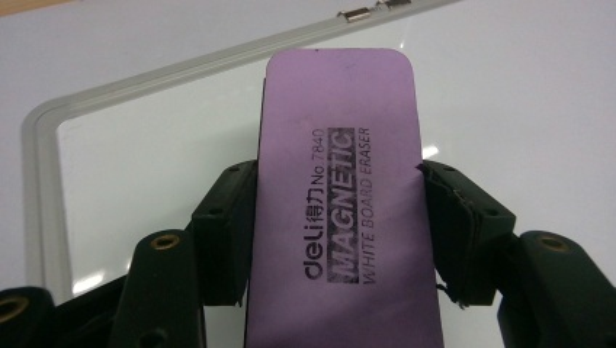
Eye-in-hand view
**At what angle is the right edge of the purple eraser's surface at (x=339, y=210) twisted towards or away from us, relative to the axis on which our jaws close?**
towards by 1°

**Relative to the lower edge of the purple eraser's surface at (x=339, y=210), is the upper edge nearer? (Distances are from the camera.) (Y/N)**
N

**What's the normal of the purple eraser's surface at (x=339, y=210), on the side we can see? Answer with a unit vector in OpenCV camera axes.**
(-0.02, -0.35, -0.94)

